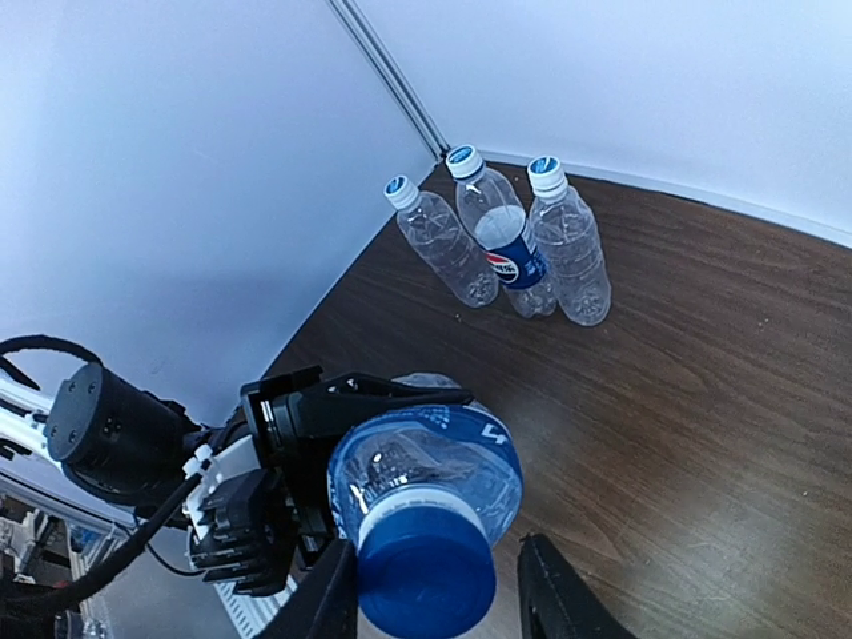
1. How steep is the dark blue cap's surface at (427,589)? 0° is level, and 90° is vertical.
43 deg
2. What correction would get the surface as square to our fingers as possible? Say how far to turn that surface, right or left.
Turn it left by 2 deg
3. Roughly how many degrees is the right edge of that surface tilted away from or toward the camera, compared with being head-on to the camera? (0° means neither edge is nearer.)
Away by 1 deg
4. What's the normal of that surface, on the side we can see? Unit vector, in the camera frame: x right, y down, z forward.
[0.00, -0.07, -1.00]
